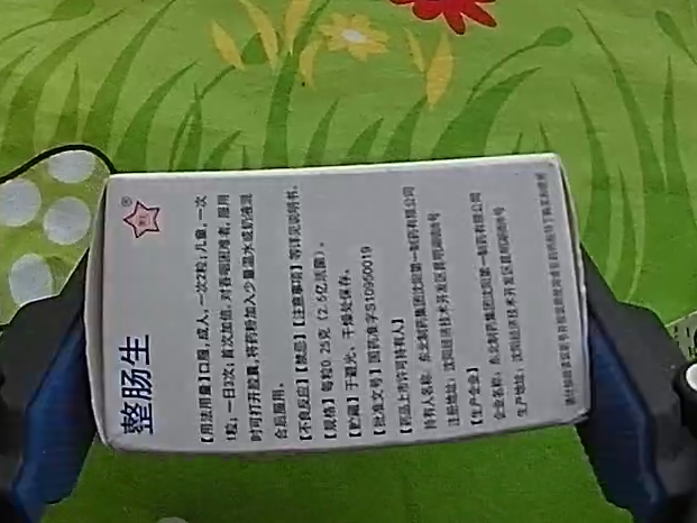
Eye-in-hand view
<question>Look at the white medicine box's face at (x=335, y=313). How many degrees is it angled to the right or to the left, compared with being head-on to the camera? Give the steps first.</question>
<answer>Normal (right, down, forward): [0.08, -0.16, -0.98]
Result: to the right by 4 deg</answer>
